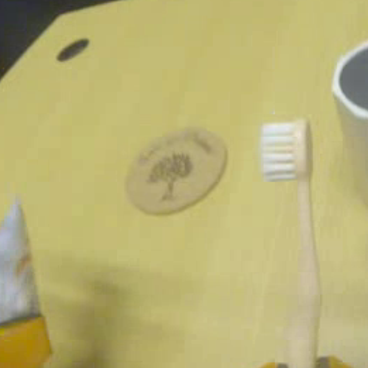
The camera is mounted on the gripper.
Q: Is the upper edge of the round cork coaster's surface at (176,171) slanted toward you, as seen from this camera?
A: No.
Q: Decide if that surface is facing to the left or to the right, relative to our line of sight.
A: Left.
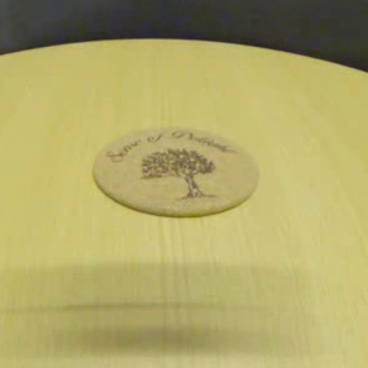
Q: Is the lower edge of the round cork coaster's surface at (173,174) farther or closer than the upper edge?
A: Closer.
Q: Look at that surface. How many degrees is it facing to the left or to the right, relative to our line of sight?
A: Right by 7°.
